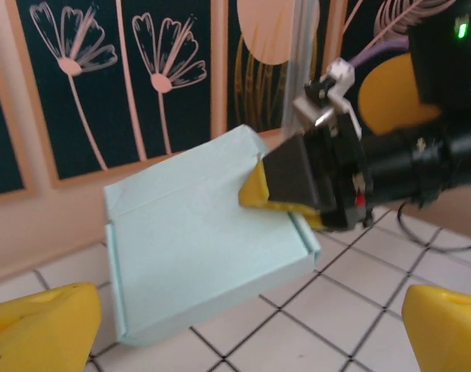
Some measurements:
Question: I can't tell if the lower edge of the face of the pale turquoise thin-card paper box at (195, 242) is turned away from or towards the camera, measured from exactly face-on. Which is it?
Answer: Towards.

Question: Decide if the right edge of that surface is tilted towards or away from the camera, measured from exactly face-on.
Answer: Towards.

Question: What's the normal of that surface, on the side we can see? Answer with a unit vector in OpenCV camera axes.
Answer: (-0.23, -0.52, -0.82)

